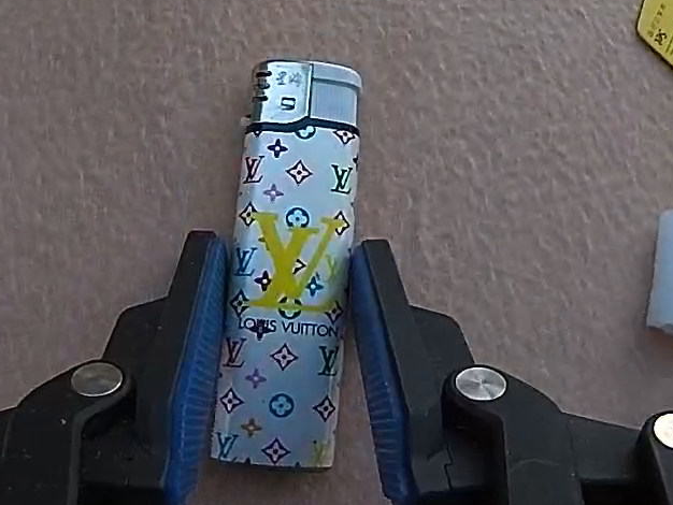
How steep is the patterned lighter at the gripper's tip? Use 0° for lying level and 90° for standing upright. 0°
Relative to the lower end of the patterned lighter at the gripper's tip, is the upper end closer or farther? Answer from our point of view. Farther
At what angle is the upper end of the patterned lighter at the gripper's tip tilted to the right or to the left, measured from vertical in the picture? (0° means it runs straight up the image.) Right by 5°
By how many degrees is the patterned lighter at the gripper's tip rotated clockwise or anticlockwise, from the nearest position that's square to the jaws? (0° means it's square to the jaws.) Clockwise by 6°
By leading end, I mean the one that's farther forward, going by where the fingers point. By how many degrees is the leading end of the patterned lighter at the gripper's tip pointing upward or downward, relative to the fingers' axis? Up by 50°
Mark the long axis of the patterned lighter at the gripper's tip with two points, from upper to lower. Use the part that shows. (307, 61) and (272, 466)
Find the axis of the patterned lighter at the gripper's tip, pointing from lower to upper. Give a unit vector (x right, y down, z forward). (0.06, -0.98, 0.18)
